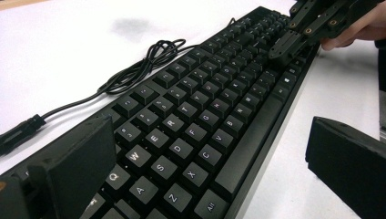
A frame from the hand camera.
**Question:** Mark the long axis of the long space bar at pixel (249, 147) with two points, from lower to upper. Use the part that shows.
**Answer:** (220, 196) and (276, 98)

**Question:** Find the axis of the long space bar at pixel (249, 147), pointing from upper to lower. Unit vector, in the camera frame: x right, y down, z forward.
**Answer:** x=-0.56, y=0.56, z=-0.61

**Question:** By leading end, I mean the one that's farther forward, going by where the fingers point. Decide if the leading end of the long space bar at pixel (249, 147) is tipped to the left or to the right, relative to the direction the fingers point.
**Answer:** right

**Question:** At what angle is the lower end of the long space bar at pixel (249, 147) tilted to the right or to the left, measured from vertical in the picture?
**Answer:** left by 30°

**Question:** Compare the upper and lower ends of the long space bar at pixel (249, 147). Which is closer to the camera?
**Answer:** lower

